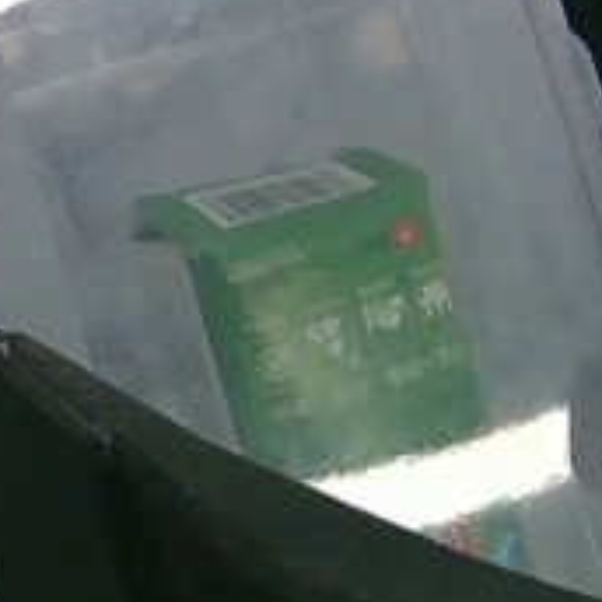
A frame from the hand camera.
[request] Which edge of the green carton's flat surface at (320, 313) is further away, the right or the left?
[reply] the right edge
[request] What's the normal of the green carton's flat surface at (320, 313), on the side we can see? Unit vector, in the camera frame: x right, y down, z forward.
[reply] x=0.45, y=0.03, z=-0.89
